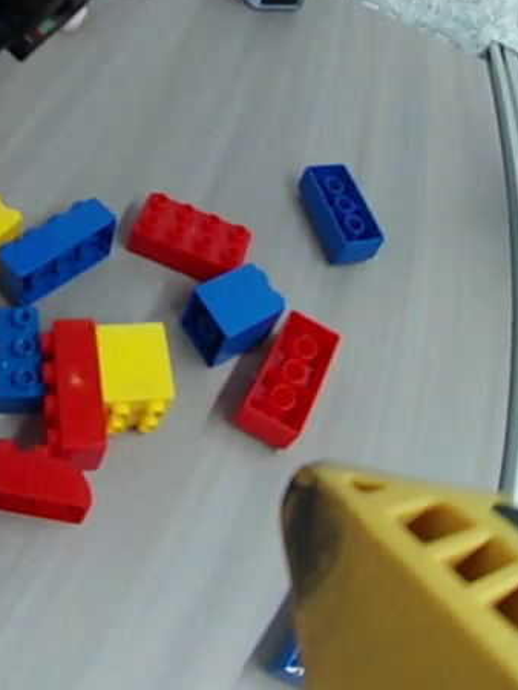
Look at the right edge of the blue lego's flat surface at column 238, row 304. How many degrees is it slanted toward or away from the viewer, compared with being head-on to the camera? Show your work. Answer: Normal (right, down, forward): [0.32, -0.49, -0.81]
Result: Away by 20°.
